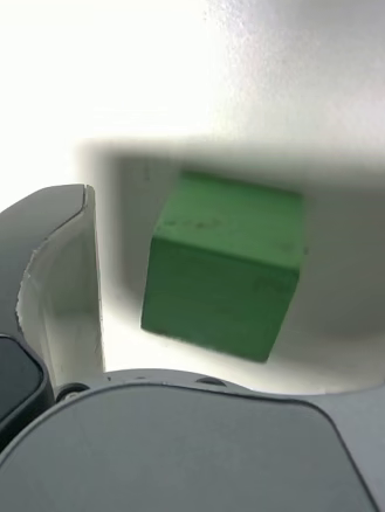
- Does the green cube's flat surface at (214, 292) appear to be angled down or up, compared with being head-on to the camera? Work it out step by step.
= Normal (right, down, forward): [-0.17, 0.54, -0.82]
Result: down
